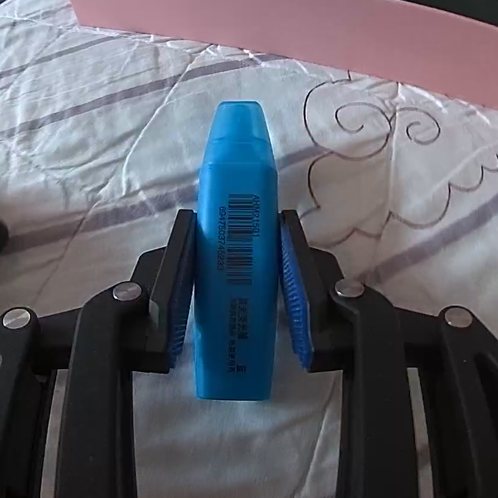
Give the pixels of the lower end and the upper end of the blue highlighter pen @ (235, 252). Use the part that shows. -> (232, 401) and (237, 100)
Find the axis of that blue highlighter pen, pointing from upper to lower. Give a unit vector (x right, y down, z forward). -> [-0.01, 0.99, -0.12]
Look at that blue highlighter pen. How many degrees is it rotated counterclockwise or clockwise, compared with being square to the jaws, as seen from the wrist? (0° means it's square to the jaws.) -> CW by 1°.
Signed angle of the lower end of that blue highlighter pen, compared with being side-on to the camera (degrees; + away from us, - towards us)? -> -8
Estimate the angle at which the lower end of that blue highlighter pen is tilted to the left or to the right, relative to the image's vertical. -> Left by 1°.
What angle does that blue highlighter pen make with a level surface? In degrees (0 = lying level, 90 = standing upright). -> 15°.
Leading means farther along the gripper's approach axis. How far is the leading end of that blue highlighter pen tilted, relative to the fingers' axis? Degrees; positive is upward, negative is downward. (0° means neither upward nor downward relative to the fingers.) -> 50
